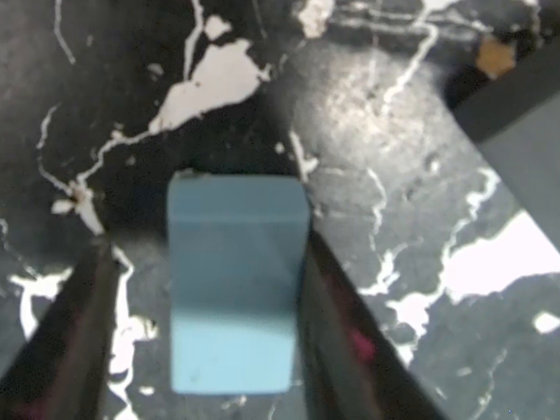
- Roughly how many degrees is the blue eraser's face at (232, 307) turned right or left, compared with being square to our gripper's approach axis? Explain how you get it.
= Normal (right, down, forward): x=0.12, y=0.66, z=-0.74
Fingers: x=-0.11, y=-0.77, z=0.63
Result: 0°
